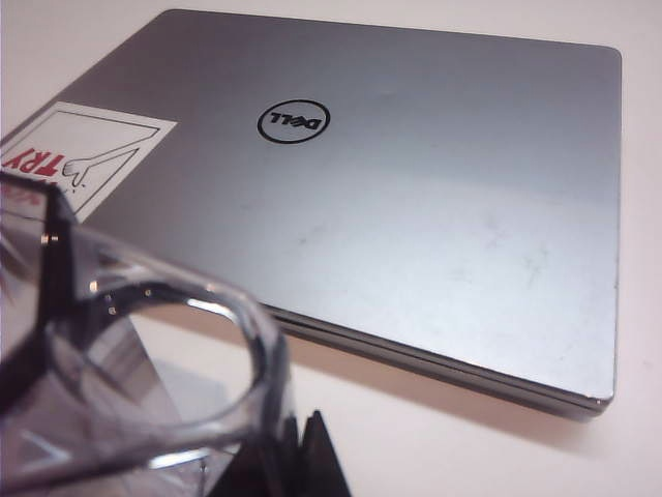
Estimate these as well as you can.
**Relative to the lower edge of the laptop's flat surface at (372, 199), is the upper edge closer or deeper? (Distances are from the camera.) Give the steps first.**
Normal (right, down, forward): (-0.10, -0.64, -0.76)
Result: deeper

